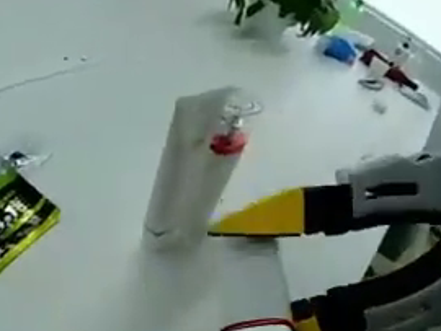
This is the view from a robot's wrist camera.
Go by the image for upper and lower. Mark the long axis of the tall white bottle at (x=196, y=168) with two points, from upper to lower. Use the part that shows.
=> (x=226, y=83) and (x=168, y=253)
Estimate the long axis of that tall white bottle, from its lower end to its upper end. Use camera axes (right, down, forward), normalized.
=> x=0.30, y=-0.75, z=-0.59
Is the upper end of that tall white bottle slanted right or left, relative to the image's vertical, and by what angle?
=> 19° right
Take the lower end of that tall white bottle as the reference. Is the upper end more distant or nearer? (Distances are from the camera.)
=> nearer
